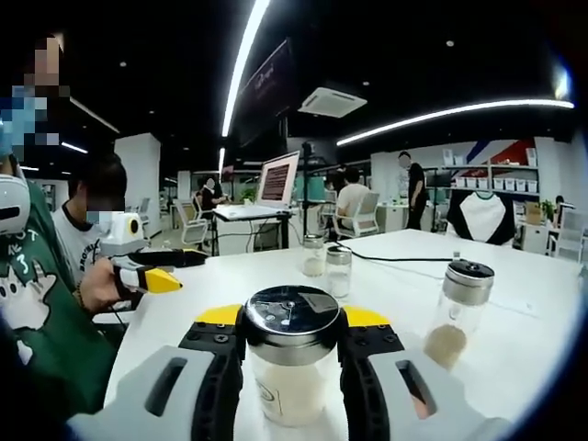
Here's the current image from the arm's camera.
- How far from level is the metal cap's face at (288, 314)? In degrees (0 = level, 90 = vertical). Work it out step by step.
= Normal (right, down, forward): (-0.04, -0.99, -0.17)
Up: (-0.01, -0.99, -0.12)
Result: 3°
